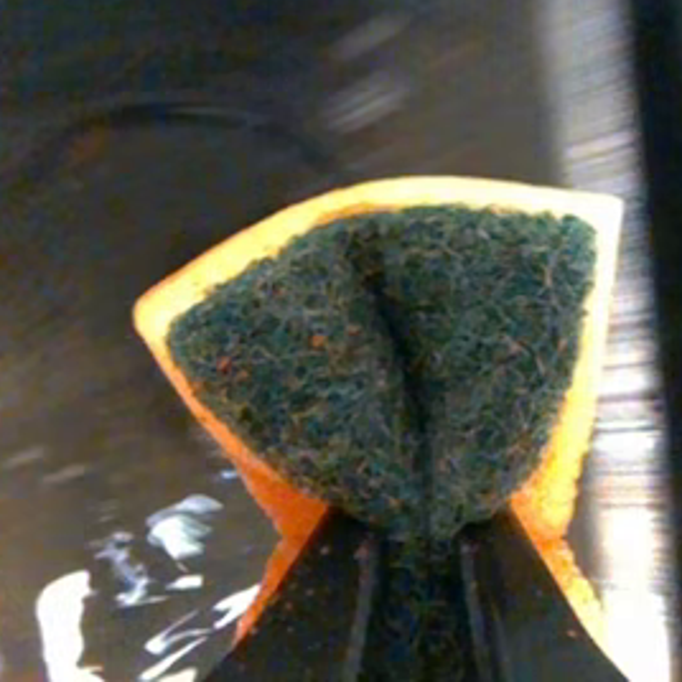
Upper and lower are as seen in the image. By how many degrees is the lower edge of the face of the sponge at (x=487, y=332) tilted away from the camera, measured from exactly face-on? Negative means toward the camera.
-5
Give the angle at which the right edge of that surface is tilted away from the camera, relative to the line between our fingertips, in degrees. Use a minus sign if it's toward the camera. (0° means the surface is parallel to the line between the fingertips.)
1
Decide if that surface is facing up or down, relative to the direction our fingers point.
up
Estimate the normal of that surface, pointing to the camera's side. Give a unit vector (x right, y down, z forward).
x=-0.08, y=-0.08, z=-0.99
